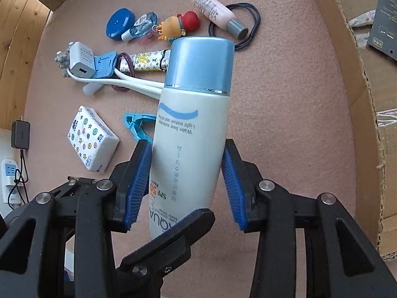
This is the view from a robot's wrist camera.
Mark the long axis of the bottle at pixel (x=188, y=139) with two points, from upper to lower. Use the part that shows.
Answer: (x=207, y=35) and (x=166, y=240)
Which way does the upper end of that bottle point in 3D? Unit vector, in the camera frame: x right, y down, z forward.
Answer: x=0.19, y=-0.92, z=-0.33
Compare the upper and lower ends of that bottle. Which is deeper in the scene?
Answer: The lower end.
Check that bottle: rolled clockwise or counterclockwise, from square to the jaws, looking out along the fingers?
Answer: Clockwise.
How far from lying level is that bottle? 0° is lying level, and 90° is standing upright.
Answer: 13 degrees.
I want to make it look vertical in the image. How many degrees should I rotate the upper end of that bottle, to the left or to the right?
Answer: Turn it 11 degrees to the left.
